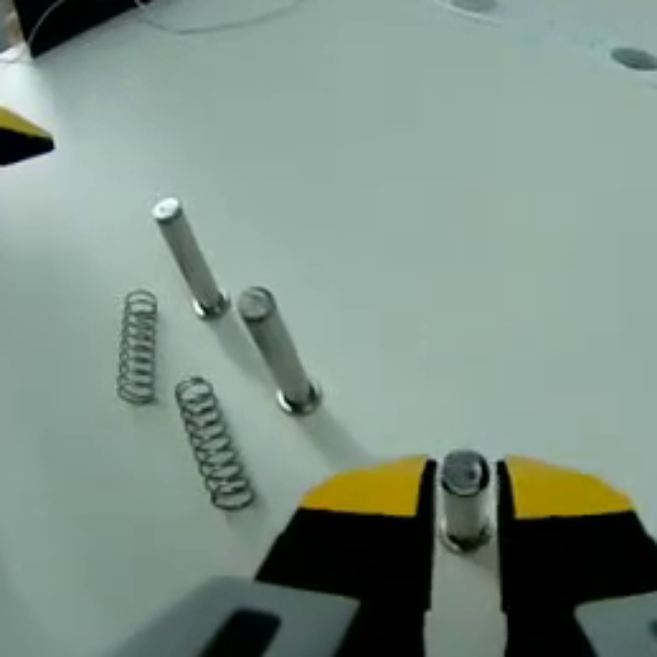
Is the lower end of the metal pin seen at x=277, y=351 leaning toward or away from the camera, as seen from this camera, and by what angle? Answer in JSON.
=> {"direction": "away", "degrees": 53}
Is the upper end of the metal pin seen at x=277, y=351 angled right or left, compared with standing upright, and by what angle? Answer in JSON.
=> {"direction": "none", "degrees": 0}
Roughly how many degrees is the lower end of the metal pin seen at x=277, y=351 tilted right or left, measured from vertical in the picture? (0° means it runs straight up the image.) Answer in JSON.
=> {"direction": "right", "degrees": 25}
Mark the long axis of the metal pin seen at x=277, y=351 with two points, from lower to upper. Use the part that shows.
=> x=308, y=413 and x=249, y=288
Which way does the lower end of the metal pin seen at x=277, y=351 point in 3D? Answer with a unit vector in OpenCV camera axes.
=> (0.18, 0.59, 0.78)
